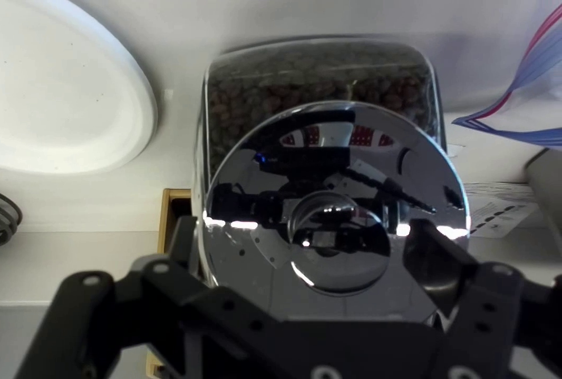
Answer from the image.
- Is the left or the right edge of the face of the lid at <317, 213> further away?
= the right edge
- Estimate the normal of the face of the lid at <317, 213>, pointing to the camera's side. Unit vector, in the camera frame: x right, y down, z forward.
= x=0.07, y=-0.05, z=-1.00
